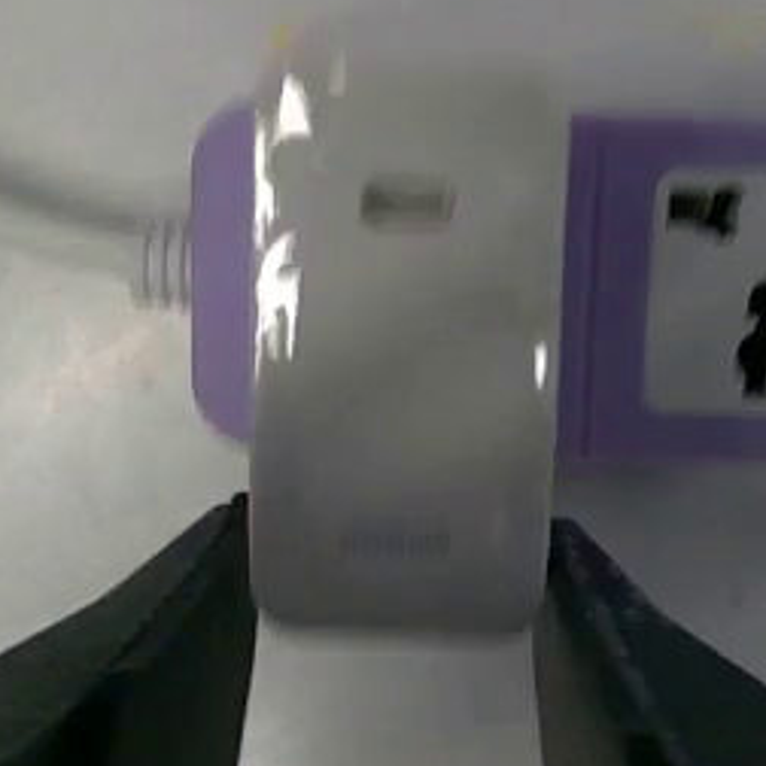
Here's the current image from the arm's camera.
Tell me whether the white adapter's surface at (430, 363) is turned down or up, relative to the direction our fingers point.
up
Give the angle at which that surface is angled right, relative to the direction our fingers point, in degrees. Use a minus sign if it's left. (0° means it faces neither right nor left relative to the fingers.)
8
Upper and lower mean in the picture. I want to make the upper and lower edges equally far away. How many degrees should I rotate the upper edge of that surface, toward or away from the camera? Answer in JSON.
{"turn": "away", "degrees": 8}
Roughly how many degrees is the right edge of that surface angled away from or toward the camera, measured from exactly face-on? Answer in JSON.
{"direction": "away", "degrees": 5}
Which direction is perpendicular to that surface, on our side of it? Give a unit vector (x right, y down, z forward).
[0.05, 0.15, -0.99]
